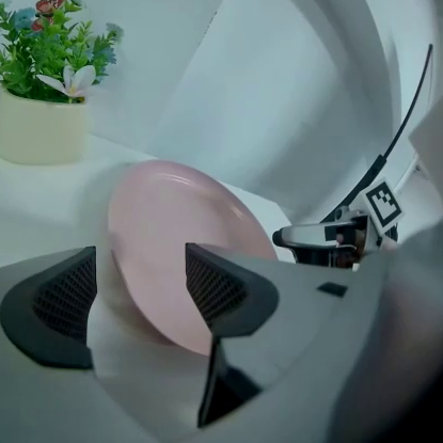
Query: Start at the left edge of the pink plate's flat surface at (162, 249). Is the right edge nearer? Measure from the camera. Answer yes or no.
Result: No
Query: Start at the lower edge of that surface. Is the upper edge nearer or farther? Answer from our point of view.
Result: Farther
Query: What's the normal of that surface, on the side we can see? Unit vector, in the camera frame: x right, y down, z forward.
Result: [0.66, -0.55, -0.51]
